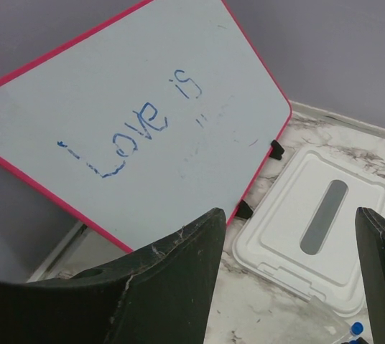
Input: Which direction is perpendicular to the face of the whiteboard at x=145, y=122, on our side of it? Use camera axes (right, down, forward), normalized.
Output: [0.58, -0.14, -0.81]
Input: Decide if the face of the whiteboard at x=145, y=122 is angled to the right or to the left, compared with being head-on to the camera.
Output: Right.
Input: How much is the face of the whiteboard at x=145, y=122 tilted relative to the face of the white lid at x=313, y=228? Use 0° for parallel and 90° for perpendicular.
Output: 47 degrees.
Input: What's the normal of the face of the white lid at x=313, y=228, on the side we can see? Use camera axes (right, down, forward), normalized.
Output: [-0.06, -0.64, -0.77]
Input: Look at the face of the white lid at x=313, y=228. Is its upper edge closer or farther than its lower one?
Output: Farther.
